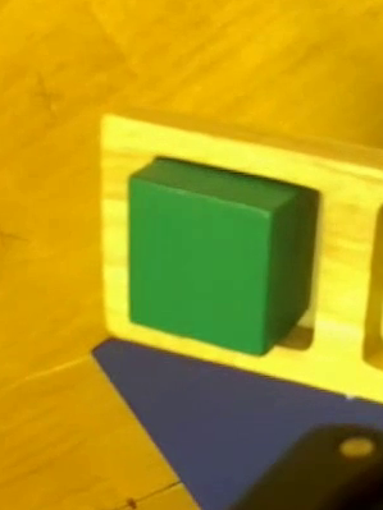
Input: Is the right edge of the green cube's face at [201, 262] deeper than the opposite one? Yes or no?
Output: No
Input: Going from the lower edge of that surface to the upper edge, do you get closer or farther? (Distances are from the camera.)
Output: Closer
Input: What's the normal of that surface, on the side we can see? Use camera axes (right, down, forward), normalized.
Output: x=-0.49, y=0.37, z=-0.79
